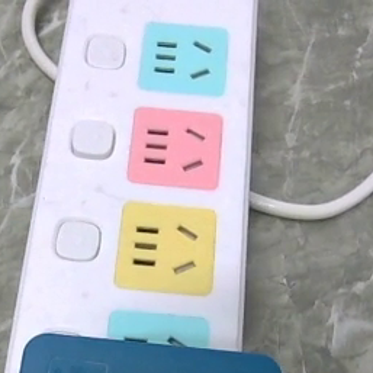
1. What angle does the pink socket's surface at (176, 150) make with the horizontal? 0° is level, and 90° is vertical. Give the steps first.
Normal (right, down, forward): (0.11, -0.55, -0.83)
Up: (0.09, -0.57, -0.82)
Result: 1 degree
